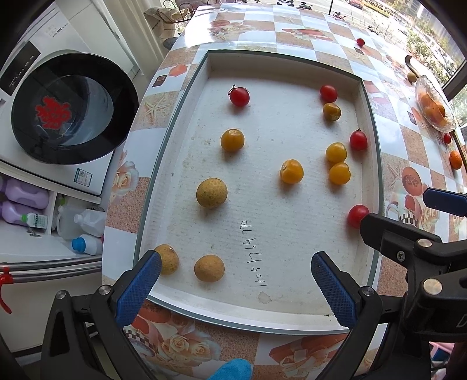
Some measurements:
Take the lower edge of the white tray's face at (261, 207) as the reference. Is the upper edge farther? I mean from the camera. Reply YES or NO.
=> YES
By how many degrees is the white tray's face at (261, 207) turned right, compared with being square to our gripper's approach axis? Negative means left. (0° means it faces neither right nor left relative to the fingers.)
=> -6
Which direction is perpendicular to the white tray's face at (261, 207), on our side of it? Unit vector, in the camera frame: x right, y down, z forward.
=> x=-0.09, y=-0.24, z=-0.97
